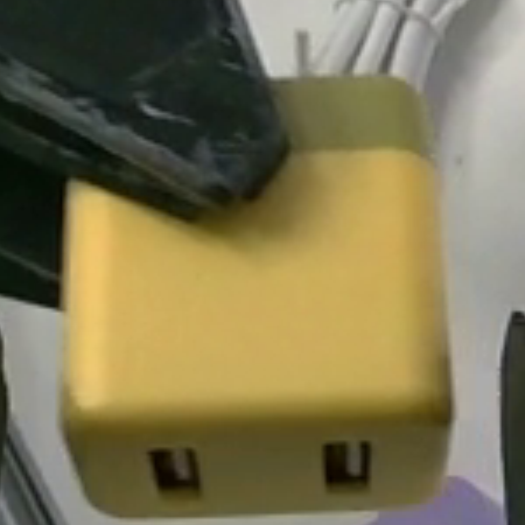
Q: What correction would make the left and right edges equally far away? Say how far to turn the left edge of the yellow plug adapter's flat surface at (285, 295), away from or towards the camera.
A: Turn it towards the camera by 1 deg.
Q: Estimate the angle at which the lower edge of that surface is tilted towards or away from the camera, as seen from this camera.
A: Towards the camera by 25 deg.
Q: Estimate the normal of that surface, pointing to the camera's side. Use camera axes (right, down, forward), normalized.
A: (-0.03, -0.44, -0.90)
